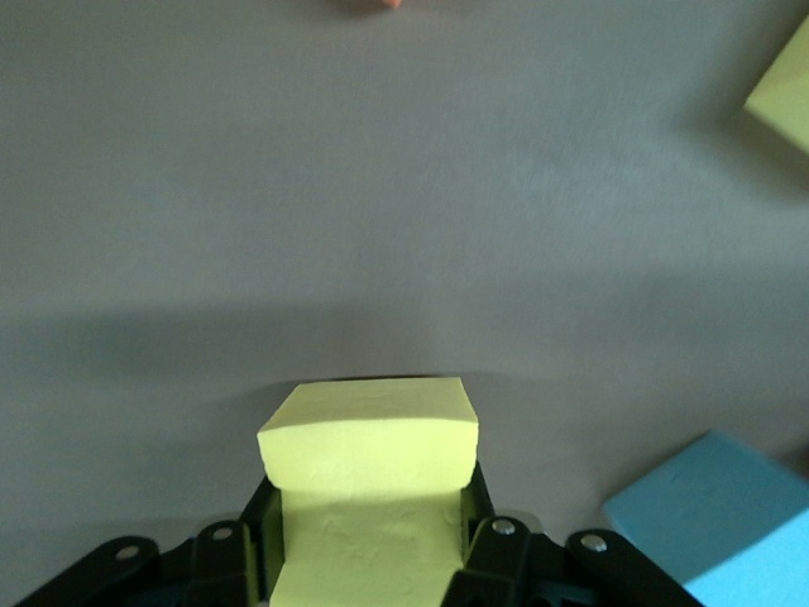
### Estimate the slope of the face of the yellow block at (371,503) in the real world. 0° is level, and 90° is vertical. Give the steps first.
Normal (right, down, forward): (-0.02, 0.04, -1.00)
Up: (-0.01, 0.10, -0.99)
Result: 3 degrees

